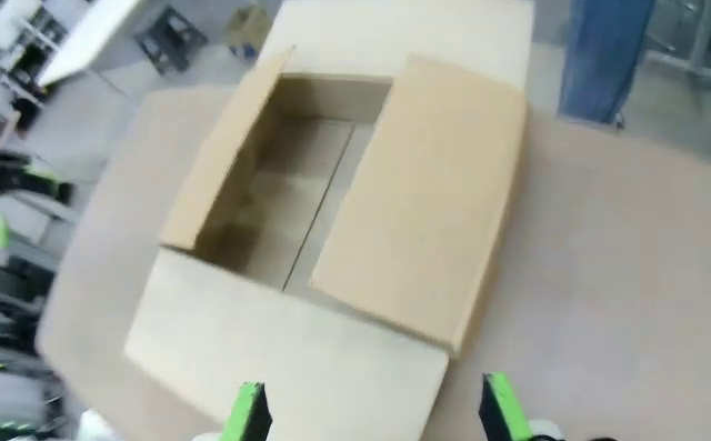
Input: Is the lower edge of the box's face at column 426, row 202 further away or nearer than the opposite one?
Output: Nearer.
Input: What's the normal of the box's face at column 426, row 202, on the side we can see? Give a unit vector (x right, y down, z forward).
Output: x=-0.10, y=-0.33, z=-0.94
